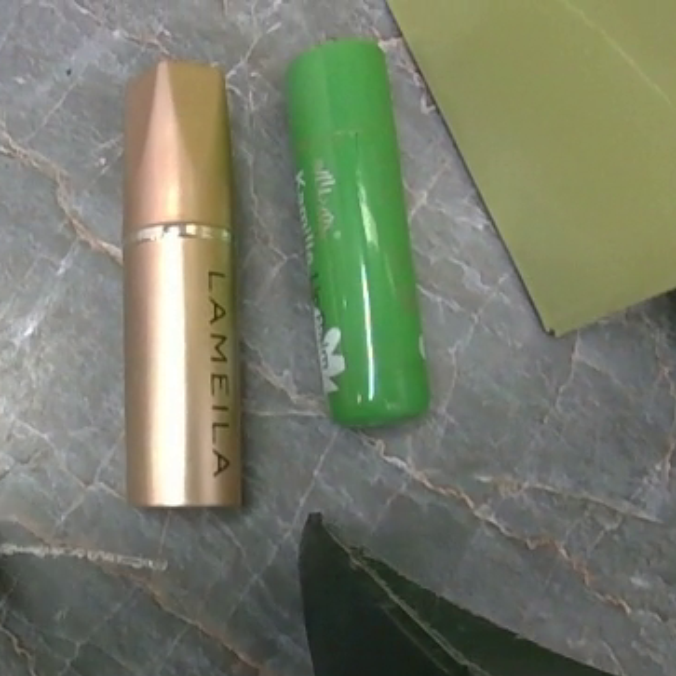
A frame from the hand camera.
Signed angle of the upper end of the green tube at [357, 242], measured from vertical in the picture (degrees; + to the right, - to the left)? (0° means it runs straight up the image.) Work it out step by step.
Ends: upper [331, 40]; lower [380, 427]
Result: -7
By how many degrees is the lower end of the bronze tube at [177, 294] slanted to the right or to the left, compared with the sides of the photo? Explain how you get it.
Ends: lower [189, 507]; upper [165, 60]
Result: right by 3°
